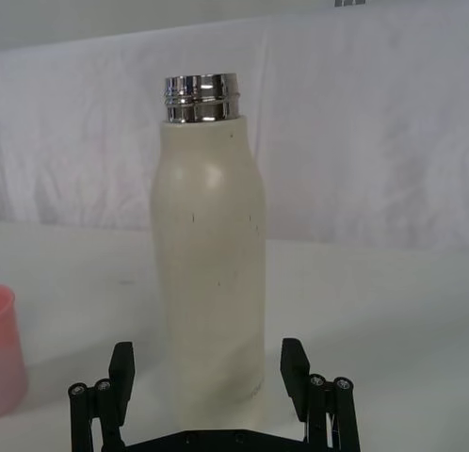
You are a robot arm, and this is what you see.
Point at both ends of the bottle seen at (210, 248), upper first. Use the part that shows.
(198, 74) and (223, 429)
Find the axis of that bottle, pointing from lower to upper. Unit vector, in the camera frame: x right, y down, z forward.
x=-0.05, y=-0.96, z=-0.29
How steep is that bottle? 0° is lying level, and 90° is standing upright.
86 degrees.
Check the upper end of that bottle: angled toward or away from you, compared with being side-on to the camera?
Toward.
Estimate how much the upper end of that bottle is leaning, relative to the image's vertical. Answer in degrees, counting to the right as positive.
-4
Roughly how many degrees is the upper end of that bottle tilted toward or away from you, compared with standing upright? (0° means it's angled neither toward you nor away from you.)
4 degrees away.
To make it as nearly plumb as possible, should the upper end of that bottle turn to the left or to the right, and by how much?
Turn it 1 degree right.
